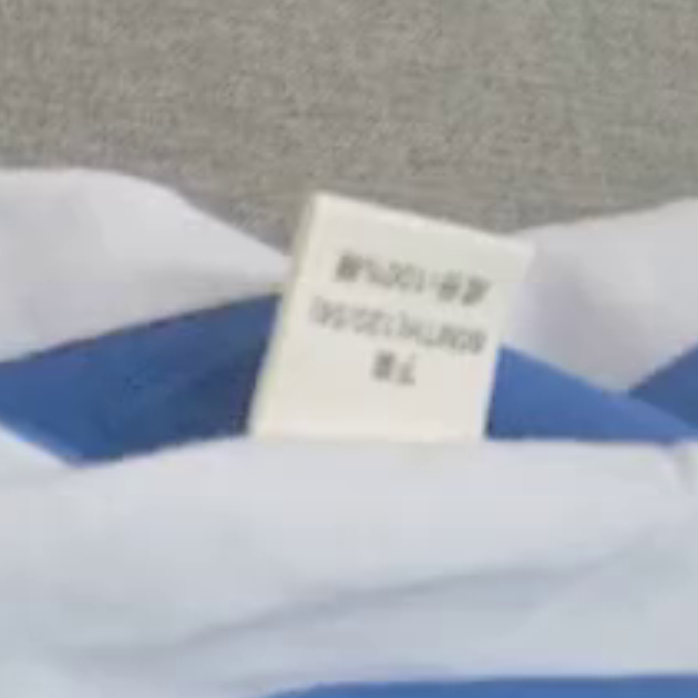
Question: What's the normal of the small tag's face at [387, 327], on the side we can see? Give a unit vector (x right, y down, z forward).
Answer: [0.55, 0.03, -0.83]

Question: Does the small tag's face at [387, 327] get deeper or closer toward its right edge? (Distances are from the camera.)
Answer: deeper

